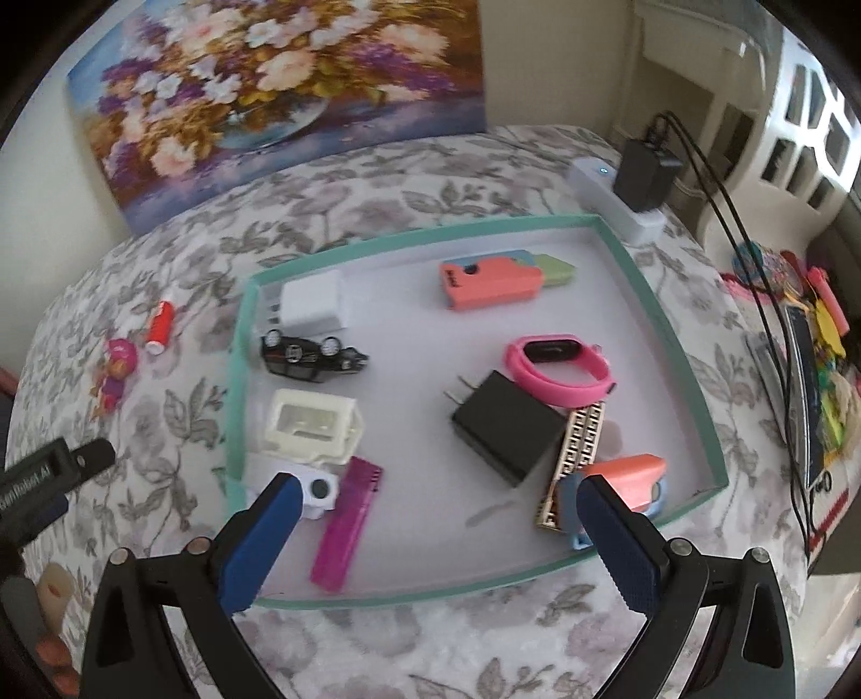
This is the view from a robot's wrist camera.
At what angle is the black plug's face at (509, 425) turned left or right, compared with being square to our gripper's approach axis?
Left by 10°
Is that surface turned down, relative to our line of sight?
No
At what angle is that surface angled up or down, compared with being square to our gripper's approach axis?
Up by 43°
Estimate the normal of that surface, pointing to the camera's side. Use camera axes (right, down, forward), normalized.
[-0.14, -0.55, -0.82]
